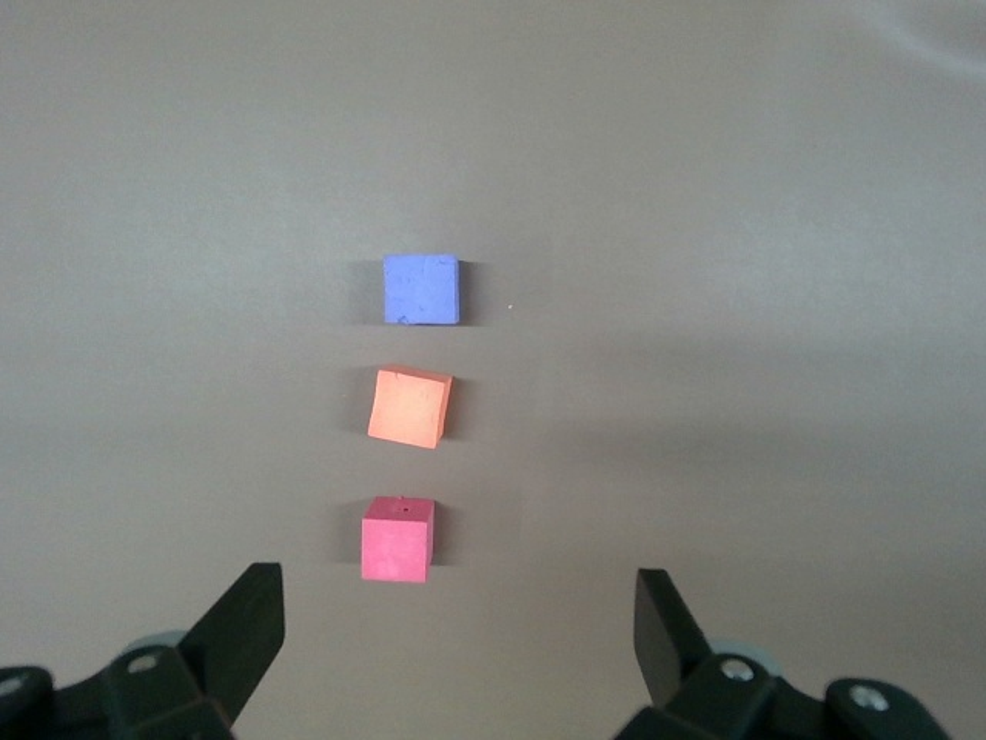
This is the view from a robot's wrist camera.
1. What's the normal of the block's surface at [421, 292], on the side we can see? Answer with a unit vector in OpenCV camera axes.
(0.03, 0.13, -0.99)
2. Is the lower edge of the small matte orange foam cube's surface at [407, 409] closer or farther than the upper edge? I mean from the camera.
Farther.
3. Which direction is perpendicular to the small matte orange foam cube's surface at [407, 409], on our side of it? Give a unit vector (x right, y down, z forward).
(0.01, 0.10, -1.00)
